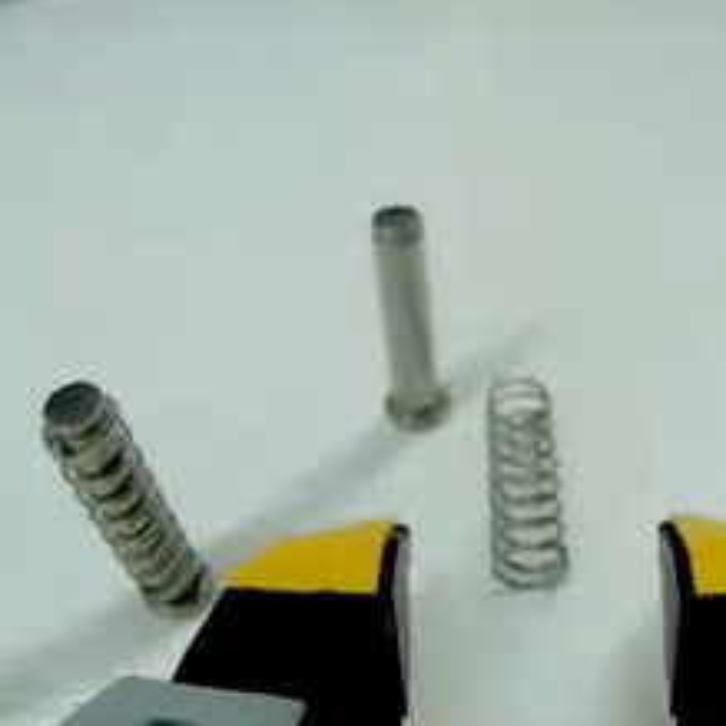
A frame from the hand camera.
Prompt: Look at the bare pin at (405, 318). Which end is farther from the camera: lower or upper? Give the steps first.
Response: Ends: upper (394, 206); lower (418, 429)
Axis, lower to upper (right, down, forward): (-0.12, -0.73, -0.67)
Result: the lower end

